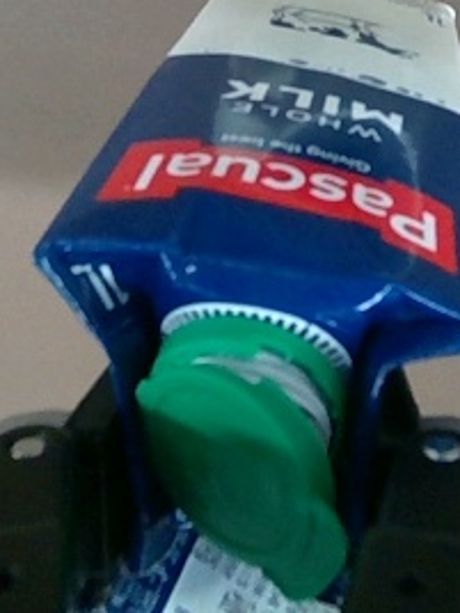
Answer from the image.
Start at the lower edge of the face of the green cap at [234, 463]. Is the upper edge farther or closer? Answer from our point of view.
Closer
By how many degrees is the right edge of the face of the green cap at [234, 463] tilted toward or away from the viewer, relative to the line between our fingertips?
Toward by 24°
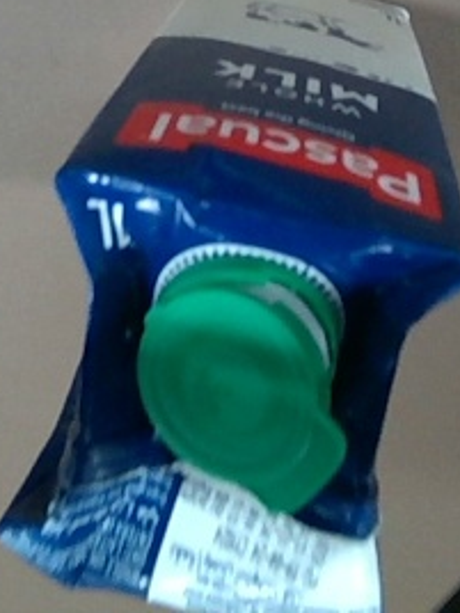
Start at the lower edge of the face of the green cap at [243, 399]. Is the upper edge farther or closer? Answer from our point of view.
Closer
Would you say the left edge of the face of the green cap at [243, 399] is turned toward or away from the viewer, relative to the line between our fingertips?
Away
